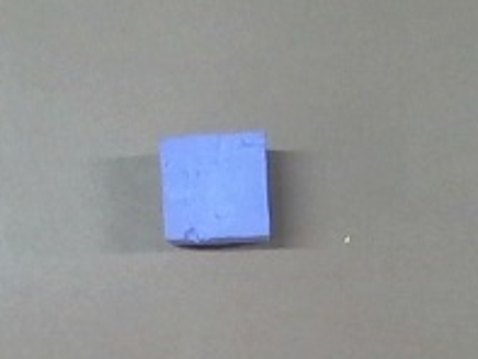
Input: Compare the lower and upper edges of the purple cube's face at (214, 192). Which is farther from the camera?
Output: The upper edge
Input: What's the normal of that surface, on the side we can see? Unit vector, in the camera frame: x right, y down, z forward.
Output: x=0.01, y=-0.16, z=-0.99
